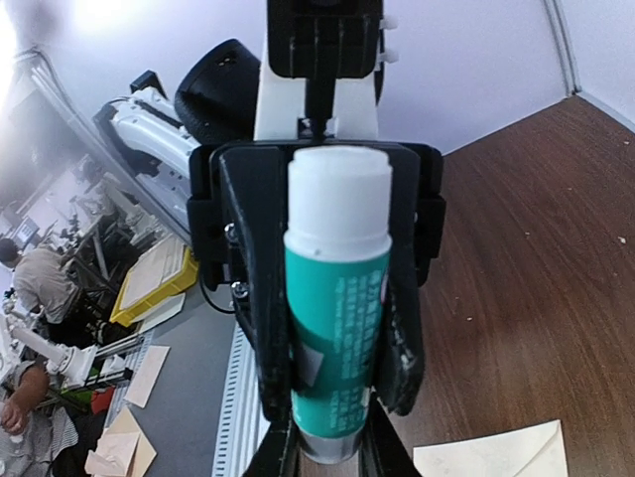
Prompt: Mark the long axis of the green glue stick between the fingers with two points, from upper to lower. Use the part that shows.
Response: (340, 146) and (327, 463)

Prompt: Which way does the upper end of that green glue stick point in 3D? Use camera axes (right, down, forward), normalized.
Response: x=0.01, y=-0.94, z=-0.33

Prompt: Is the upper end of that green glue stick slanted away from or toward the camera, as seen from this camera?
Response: Toward

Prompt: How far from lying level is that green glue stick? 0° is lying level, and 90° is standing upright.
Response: 52 deg

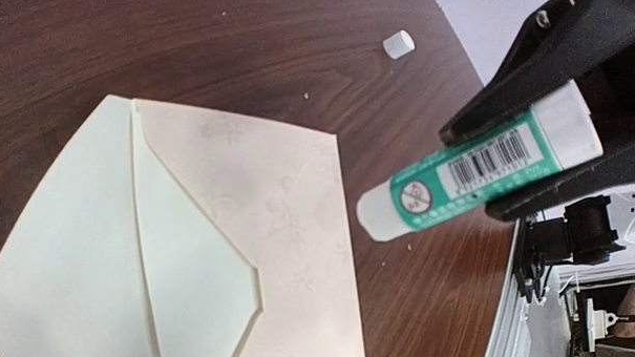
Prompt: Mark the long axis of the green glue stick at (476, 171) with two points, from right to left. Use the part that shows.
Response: (594, 119) and (360, 223)

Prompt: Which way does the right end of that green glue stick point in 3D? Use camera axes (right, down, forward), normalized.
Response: x=0.64, y=-0.42, z=-0.64

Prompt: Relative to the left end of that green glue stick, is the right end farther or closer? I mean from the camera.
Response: Closer

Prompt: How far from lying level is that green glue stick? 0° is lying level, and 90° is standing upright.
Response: 84 deg

